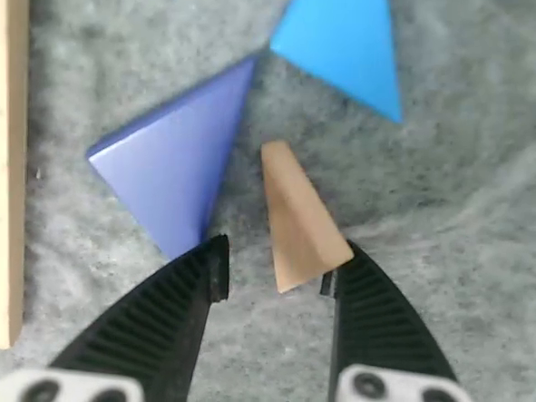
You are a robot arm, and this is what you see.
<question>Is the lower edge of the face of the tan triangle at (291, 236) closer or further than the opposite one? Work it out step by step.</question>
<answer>Normal (right, down, forward): x=-0.85, y=0.36, z=-0.40
Result: further</answer>
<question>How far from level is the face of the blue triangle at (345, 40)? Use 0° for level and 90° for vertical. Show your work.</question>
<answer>Normal (right, down, forward): x=-0.03, y=0.52, z=-0.85
Up: x=-0.02, y=0.53, z=-0.85
Result: 1°</answer>
